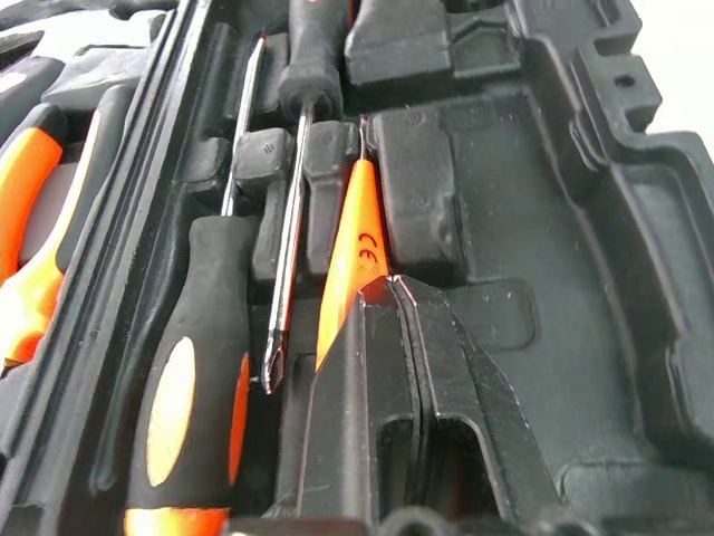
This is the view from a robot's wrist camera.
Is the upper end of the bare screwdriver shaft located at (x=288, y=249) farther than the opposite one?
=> Yep.
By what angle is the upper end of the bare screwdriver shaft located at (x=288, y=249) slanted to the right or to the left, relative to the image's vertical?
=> Right by 7 deg.
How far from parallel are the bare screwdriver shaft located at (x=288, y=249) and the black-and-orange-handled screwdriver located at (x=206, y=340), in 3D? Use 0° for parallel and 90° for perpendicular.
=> 4 deg.
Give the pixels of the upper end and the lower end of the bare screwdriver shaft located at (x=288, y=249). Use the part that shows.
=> (x=307, y=102) and (x=270, y=393)
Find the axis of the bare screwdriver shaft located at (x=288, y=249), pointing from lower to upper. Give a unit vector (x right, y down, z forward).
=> (0.04, -0.89, 0.44)
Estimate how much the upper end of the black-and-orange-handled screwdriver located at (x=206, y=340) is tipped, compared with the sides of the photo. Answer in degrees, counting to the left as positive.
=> -11
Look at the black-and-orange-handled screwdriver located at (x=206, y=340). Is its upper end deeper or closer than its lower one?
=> Deeper.
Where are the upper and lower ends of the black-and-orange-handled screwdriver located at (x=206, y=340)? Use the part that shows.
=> (x=238, y=172) and (x=171, y=535)
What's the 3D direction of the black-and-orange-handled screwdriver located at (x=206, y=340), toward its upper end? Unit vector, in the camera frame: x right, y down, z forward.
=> (0.01, -0.86, 0.51)
